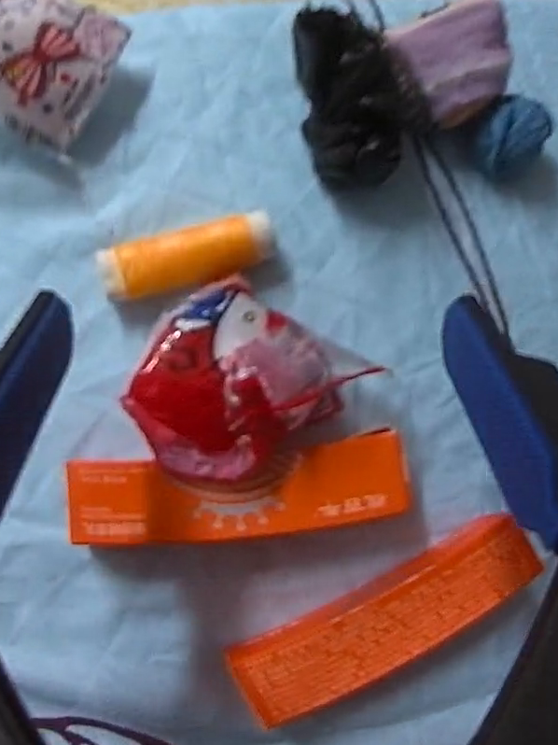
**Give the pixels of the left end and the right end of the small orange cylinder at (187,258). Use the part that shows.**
(101,281) and (273,234)

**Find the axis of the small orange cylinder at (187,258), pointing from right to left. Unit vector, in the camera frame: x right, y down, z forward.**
x=-0.93, y=0.32, z=-0.19

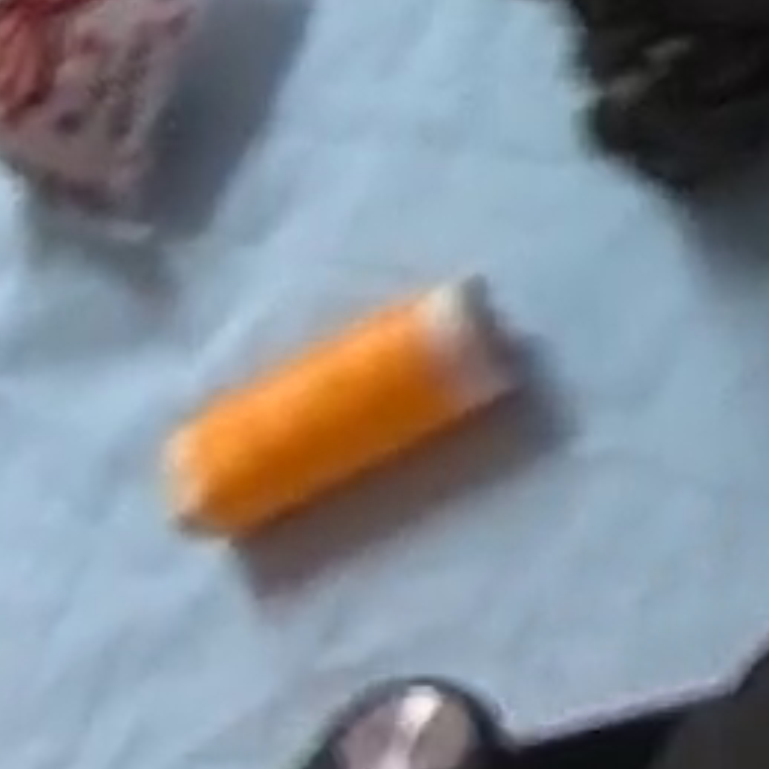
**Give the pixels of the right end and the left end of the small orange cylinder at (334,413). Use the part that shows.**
(500,327) and (171,498)

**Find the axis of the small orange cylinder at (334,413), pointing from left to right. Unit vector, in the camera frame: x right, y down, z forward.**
x=0.83, y=-0.42, z=-0.37

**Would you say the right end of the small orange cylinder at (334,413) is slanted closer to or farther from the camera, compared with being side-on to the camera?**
closer to the camera

